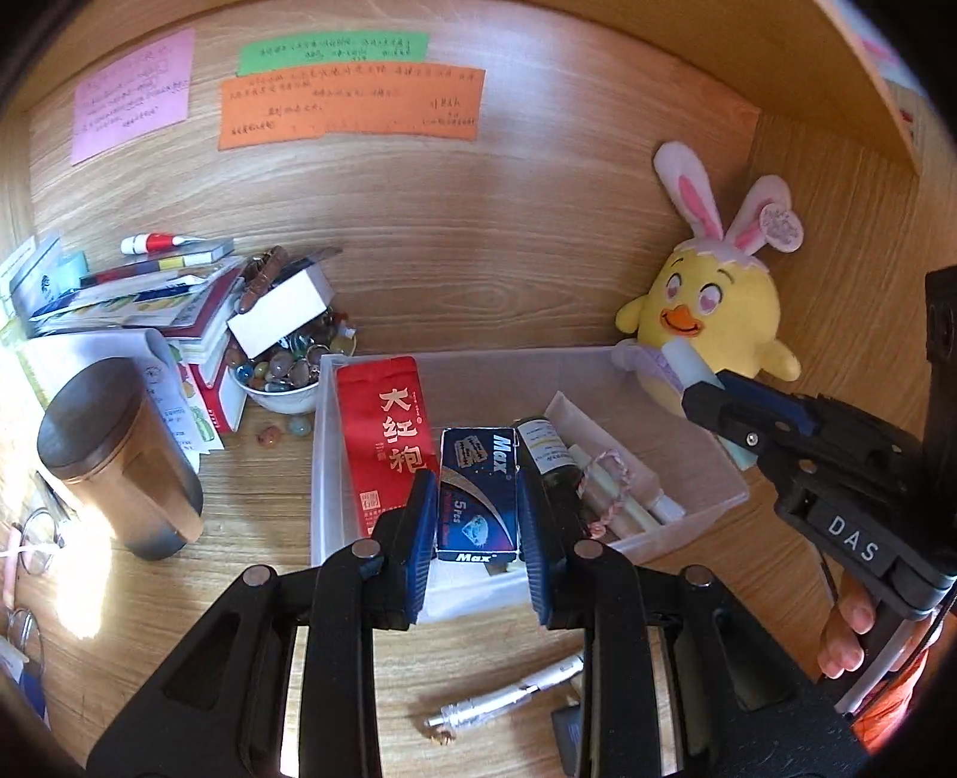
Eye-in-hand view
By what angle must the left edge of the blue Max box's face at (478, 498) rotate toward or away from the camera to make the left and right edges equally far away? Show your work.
Normal (right, down, forward): (0.05, -0.64, -0.77)
Result: Turn it 3 deg away from the camera
